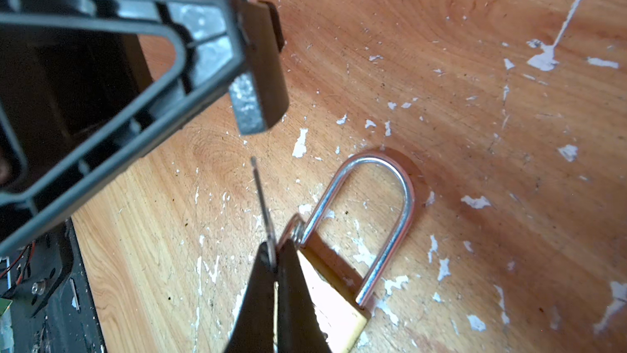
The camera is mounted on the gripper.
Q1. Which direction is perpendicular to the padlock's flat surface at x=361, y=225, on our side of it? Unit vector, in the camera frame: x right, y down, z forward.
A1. x=-0.38, y=-0.06, z=-0.92

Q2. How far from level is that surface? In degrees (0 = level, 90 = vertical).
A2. 0°.

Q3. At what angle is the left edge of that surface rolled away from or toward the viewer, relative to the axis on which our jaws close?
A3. Away by 30°.

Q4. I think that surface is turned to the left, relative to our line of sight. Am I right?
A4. Yes.

